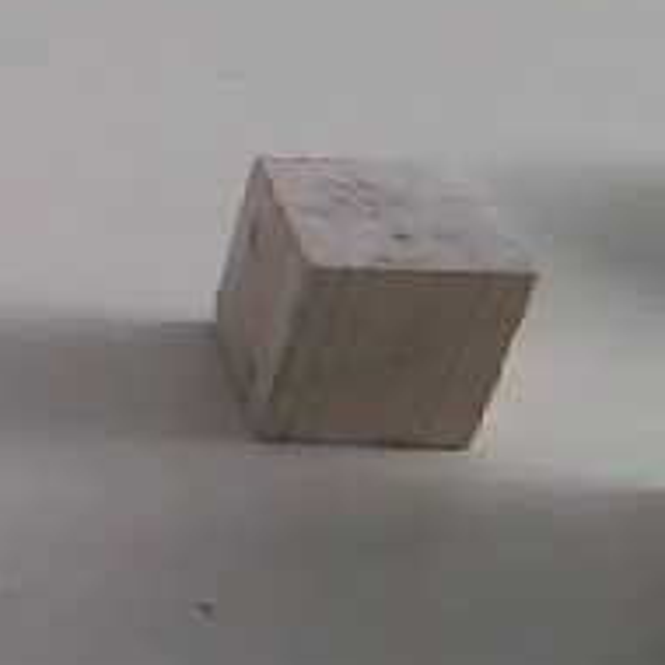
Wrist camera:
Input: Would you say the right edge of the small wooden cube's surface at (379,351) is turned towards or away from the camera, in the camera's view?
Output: away
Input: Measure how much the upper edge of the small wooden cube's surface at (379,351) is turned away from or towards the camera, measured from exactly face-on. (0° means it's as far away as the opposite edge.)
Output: 40° towards
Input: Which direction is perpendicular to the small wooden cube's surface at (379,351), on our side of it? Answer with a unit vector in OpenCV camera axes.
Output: (0.24, 0.62, -0.75)
